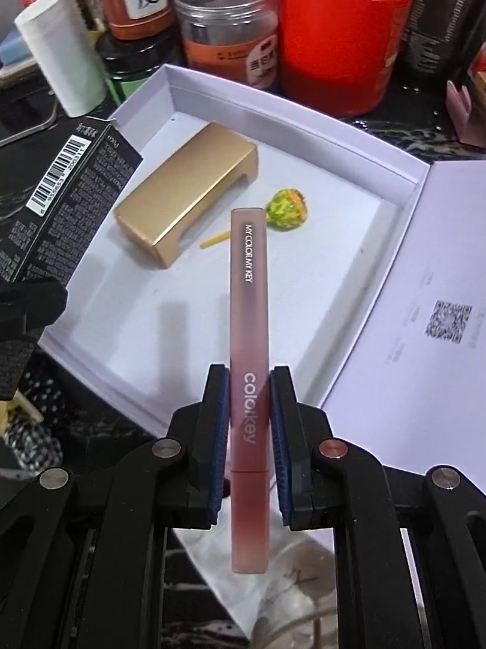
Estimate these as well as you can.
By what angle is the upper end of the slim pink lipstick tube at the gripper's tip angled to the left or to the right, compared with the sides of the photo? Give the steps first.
Ends: upper (248, 208); lower (250, 572)
Result: 0 degrees
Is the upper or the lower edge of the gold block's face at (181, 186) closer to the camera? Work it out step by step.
Normal (right, down, forward): (-0.06, -0.21, -0.98)
Result: The lower edge
